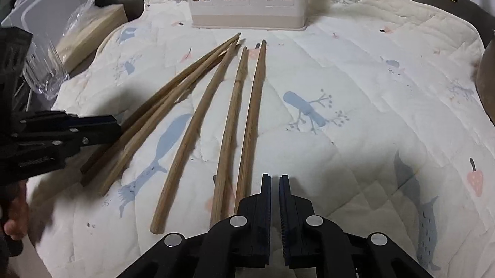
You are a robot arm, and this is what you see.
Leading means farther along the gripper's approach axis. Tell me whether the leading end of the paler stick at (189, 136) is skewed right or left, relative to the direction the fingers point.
right
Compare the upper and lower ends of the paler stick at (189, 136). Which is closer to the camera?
the lower end
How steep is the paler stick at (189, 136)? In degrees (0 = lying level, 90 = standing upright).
1 degree
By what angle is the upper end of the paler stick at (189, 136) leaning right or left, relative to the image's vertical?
23 degrees right
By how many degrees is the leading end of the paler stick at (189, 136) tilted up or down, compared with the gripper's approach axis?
37 degrees up
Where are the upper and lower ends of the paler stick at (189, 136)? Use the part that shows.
(236, 42) and (155, 234)
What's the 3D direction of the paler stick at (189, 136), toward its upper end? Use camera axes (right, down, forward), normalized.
[0.20, -0.81, 0.55]
